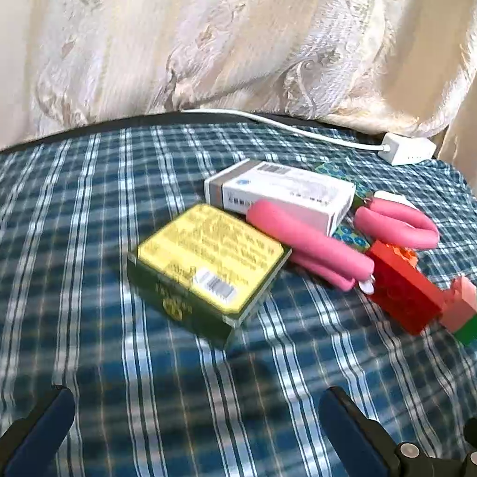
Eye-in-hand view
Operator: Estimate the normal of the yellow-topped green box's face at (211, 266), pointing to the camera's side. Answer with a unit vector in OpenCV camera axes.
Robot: x=0.19, y=-0.73, z=-0.66
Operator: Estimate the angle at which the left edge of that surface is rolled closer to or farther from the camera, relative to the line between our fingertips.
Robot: Closer by 4 degrees
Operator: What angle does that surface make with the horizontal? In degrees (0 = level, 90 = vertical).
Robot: 2 degrees
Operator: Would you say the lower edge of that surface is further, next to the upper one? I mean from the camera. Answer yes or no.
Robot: No
